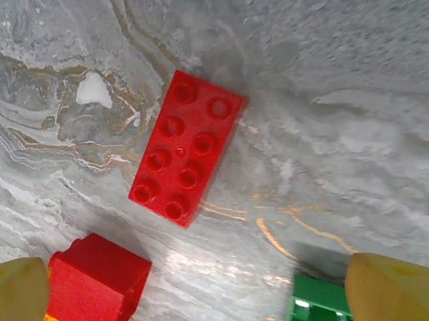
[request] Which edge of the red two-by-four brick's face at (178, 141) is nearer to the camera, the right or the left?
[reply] right
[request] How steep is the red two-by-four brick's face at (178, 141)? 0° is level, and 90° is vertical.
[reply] 2°
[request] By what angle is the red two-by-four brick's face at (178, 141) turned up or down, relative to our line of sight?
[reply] down by 6°
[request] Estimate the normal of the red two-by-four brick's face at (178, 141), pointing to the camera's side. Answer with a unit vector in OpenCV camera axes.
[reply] x=-0.25, y=0.14, z=-0.96
